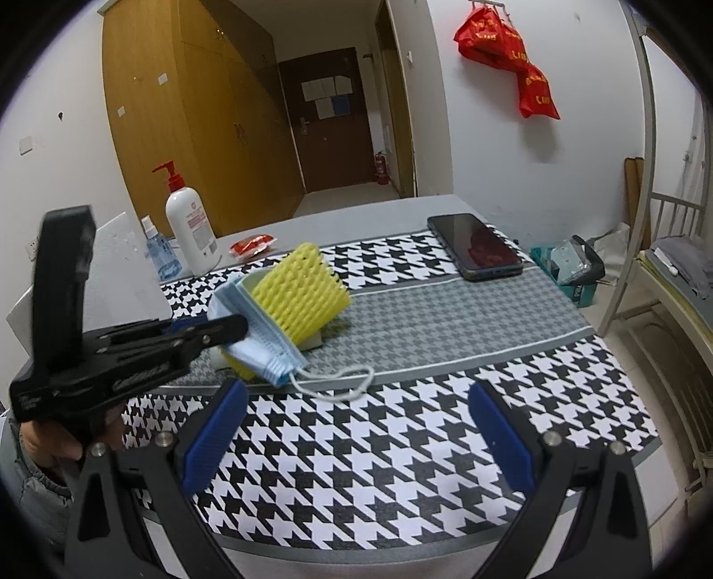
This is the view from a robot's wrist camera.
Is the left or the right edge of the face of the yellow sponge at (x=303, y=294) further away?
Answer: the right edge
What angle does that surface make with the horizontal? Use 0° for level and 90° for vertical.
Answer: 64 deg
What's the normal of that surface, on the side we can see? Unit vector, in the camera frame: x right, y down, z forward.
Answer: x=0.43, y=0.02, z=-0.90
